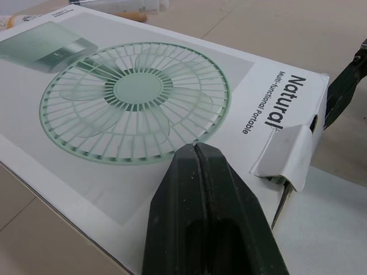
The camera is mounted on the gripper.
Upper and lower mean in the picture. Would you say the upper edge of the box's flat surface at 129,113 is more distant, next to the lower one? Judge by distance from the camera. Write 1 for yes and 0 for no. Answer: 1
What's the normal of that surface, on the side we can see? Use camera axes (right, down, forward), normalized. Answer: x=0.01, y=-0.65, z=-0.76
